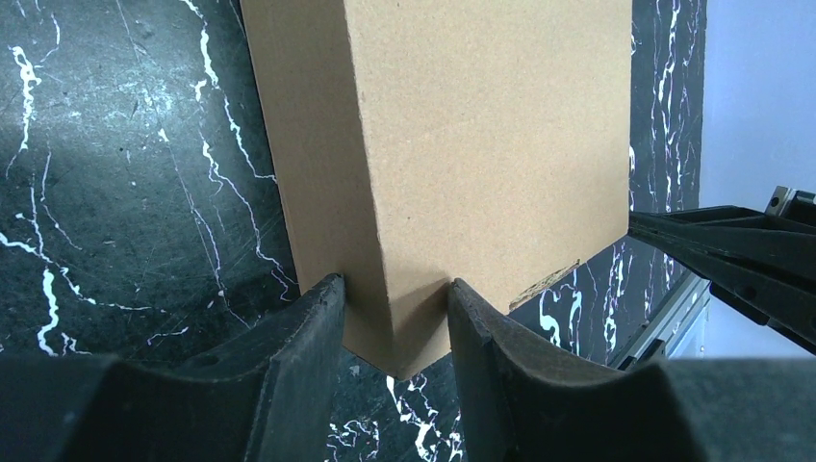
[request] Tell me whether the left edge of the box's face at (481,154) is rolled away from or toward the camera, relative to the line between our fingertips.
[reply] toward
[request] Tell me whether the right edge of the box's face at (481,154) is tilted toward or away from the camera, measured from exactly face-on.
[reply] away
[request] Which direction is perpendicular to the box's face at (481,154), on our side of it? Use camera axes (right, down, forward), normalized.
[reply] (0.65, 0.12, -0.75)
